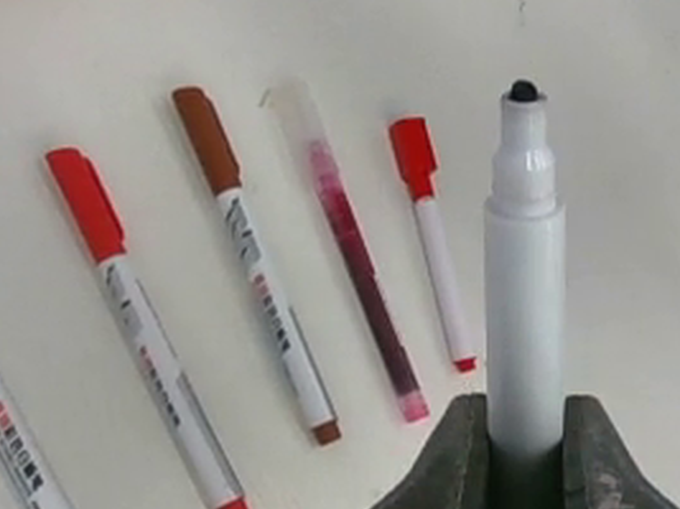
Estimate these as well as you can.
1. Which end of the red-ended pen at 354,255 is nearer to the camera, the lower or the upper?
Lower.
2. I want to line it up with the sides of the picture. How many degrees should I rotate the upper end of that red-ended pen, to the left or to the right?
Turn it right by 22 degrees.
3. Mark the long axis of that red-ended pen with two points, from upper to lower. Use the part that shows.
287,85 and 419,420
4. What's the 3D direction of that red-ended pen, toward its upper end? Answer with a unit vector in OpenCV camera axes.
(-0.35, -0.91, 0.20)
